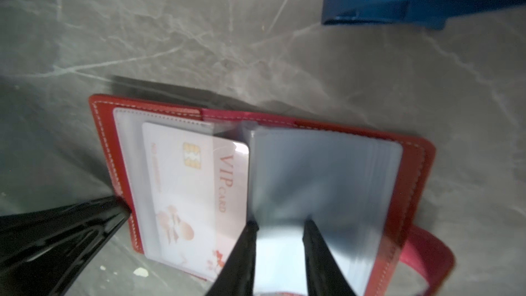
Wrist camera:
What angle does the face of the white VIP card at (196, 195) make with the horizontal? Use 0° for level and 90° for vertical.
2°

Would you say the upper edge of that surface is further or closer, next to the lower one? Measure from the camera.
Closer

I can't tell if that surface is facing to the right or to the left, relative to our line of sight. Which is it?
Left

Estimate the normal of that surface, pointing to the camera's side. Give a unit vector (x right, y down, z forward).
x=-0.24, y=0.41, z=-0.88

